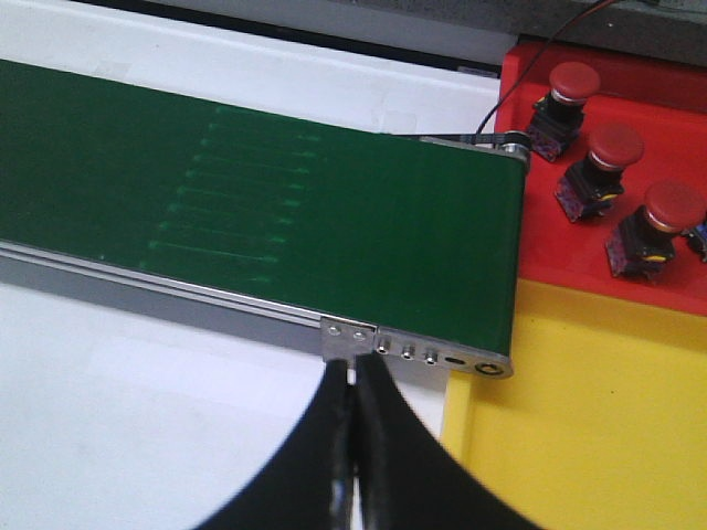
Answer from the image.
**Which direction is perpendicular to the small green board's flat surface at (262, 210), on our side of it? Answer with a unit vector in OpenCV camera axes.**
x=0.03, y=-0.50, z=-0.87

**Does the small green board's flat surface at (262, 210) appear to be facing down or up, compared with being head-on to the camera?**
Up

